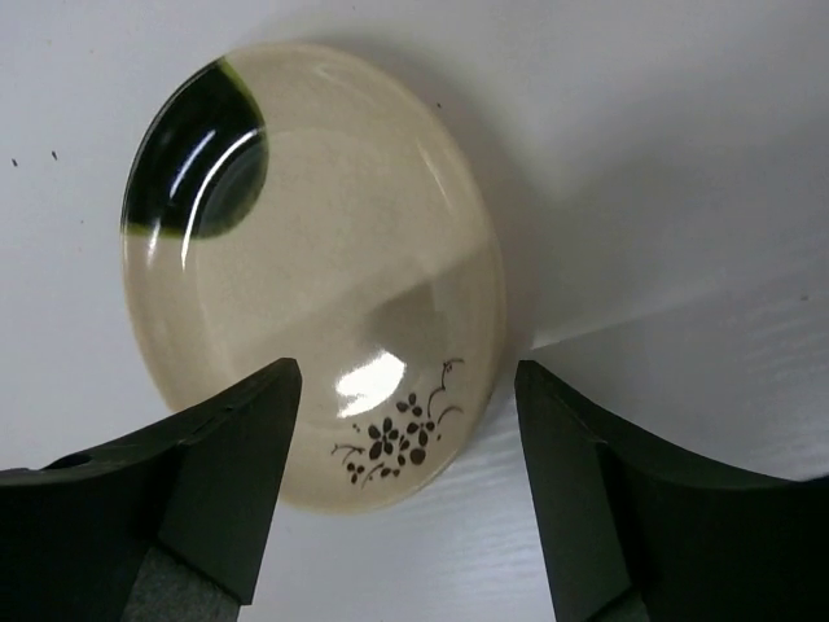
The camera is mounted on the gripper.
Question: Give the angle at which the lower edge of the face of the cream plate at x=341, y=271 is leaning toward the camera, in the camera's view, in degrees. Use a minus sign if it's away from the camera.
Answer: -9

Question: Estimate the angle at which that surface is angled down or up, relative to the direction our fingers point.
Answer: Up by 38°.

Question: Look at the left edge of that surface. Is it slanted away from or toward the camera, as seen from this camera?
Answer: Away.

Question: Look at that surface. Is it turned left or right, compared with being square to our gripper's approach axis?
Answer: Left.

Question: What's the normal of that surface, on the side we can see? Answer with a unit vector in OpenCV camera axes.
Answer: x=-0.44, y=0.20, z=-0.88

